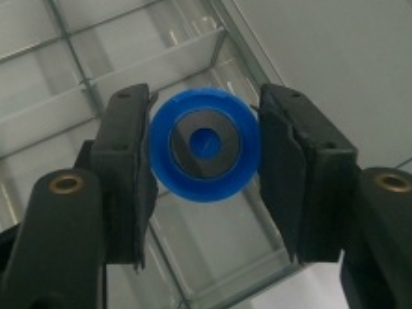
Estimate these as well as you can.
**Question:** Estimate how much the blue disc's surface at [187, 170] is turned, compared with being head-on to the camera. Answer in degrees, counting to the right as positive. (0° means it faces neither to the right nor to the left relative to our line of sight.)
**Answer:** 4

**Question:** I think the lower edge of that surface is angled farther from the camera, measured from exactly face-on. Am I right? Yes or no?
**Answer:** yes

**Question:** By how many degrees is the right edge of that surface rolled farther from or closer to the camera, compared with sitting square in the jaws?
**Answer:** 1 degree farther from the camera

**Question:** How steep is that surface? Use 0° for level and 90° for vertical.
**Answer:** 24 degrees

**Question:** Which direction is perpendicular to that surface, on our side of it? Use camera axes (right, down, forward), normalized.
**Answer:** (0.12, 0.23, -0.97)

